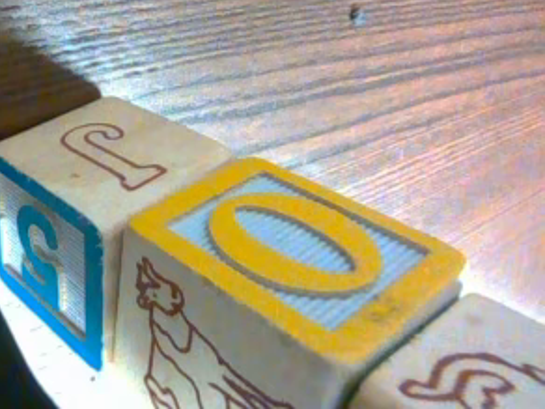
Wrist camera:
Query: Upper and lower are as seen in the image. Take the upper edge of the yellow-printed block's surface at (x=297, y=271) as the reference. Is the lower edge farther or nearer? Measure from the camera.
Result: nearer
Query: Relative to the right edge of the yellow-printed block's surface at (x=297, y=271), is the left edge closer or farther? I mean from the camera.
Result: closer
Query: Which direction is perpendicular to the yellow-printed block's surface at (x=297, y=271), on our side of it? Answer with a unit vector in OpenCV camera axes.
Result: [0.17, -0.80, -0.58]
